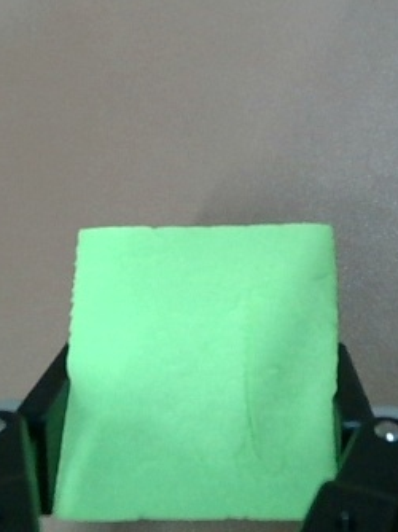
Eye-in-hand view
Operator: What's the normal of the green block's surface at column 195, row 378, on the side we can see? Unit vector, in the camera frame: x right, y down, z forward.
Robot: x=-0.13, y=-0.26, z=-0.96
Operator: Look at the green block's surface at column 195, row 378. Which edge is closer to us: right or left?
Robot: right
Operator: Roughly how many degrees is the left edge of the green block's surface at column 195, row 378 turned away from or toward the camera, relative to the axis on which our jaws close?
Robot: away by 3°
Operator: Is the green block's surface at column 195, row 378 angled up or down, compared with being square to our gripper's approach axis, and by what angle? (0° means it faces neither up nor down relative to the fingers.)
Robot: up by 30°
